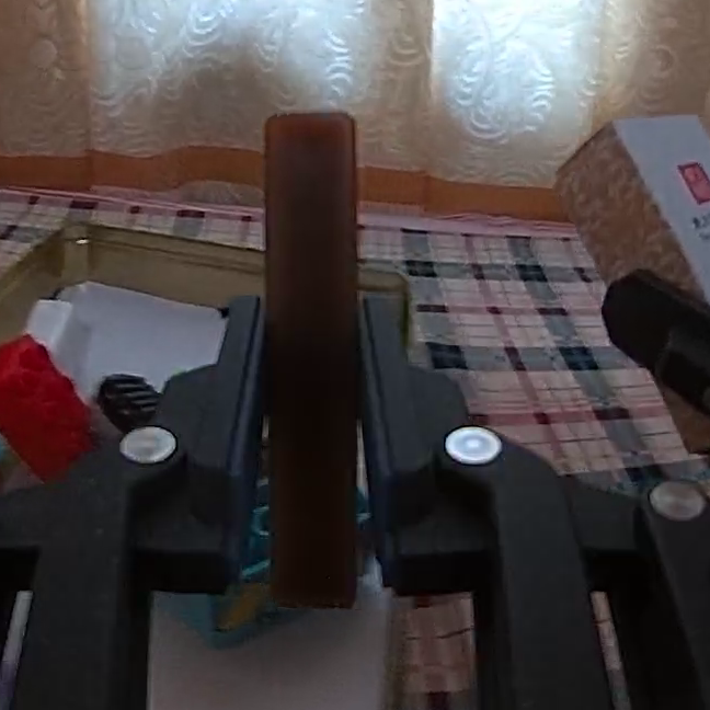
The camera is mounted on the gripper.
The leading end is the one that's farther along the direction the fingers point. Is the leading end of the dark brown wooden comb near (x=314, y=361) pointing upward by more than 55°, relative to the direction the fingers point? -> yes
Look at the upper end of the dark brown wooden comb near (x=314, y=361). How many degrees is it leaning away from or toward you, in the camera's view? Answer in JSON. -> {"direction": "toward", "degrees": 8}
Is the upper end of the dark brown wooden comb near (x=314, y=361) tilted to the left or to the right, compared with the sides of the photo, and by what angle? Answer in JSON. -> {"direction": "left", "degrees": 1}
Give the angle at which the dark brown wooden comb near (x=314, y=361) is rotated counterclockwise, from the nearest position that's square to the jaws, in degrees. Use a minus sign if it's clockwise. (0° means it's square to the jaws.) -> 2
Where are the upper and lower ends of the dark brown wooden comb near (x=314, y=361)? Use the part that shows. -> (x=307, y=111) and (x=320, y=608)
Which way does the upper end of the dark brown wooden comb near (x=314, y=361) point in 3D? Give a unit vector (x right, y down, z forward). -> [-0.03, -0.99, -0.12]
